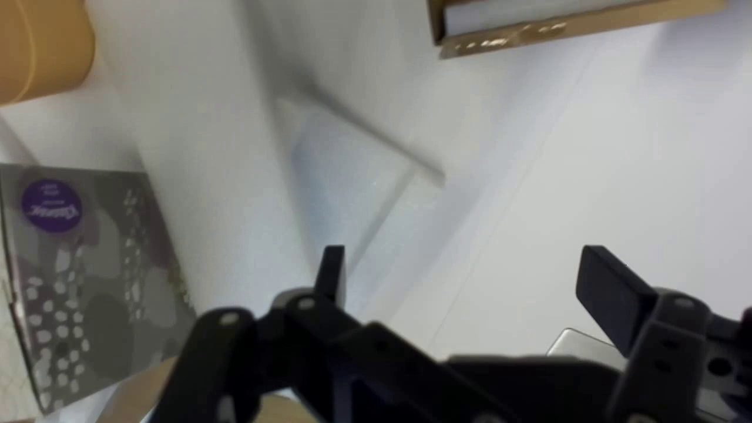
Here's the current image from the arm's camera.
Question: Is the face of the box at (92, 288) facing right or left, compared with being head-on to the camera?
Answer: right

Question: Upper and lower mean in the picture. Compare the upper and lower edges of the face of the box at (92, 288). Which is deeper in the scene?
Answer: the upper edge

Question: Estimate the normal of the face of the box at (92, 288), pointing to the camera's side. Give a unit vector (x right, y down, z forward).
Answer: (0.89, -0.25, -0.37)

